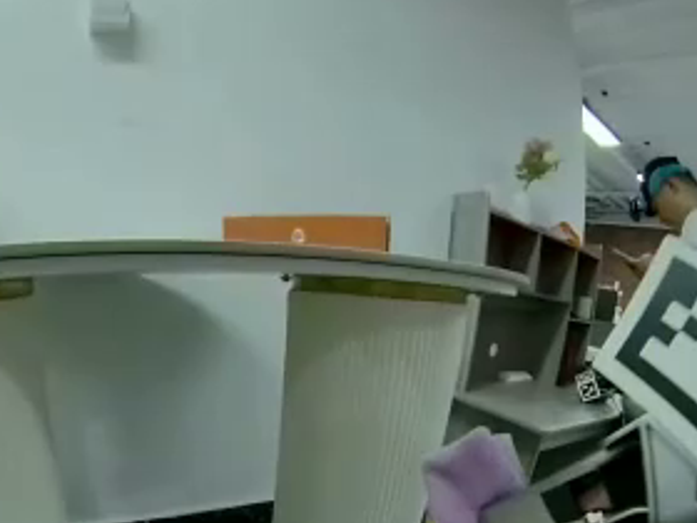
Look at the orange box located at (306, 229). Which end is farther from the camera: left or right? Left.
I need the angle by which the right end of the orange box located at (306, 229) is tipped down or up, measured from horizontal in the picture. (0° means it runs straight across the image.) Down by 1 degree.
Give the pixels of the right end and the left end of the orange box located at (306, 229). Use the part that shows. (390, 234) and (225, 230)
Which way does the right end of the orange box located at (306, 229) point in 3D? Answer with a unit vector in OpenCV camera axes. (0.99, 0.07, -0.10)
